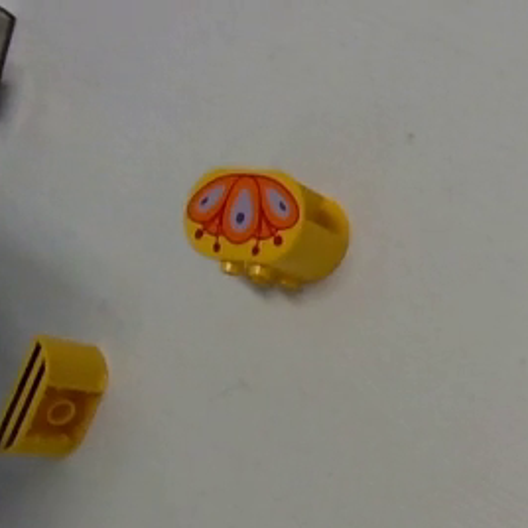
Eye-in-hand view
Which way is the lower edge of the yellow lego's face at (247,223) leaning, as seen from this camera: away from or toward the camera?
Toward.

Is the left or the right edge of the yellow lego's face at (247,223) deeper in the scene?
Left.

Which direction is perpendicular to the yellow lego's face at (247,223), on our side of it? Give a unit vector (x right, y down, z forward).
x=-0.63, y=-0.23, z=-0.74

